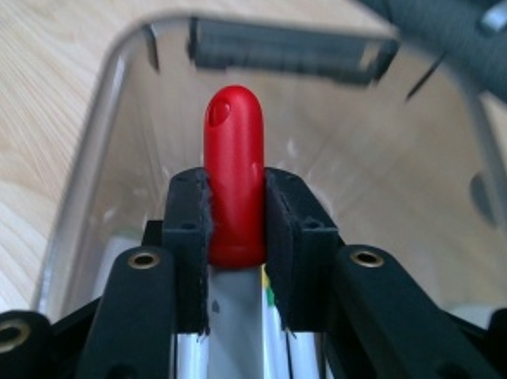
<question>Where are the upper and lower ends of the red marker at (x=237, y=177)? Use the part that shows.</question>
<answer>(x=237, y=86) and (x=238, y=267)</answer>
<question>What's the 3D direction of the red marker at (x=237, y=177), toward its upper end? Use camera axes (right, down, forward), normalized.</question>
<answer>[-0.02, -0.98, 0.21]</answer>
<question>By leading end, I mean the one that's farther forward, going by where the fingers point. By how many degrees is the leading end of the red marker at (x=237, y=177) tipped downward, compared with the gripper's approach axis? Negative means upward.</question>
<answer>-57</answer>
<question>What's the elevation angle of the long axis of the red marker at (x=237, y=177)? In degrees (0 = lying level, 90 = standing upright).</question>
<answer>12 degrees.</answer>
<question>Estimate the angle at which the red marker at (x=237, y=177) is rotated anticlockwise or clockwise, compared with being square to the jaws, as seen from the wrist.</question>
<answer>Clockwise by 1 degree.</answer>
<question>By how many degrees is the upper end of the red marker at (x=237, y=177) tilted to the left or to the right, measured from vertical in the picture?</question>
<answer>0 degrees.</answer>
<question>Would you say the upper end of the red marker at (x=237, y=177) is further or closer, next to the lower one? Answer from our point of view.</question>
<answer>Further.</answer>
